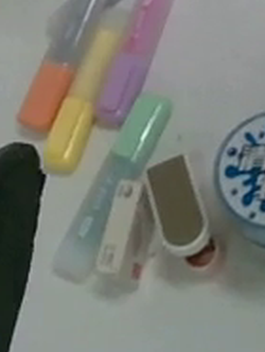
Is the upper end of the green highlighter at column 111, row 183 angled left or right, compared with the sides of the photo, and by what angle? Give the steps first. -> Ends: upper column 159, row 95; lower column 60, row 276
Result: 29° right
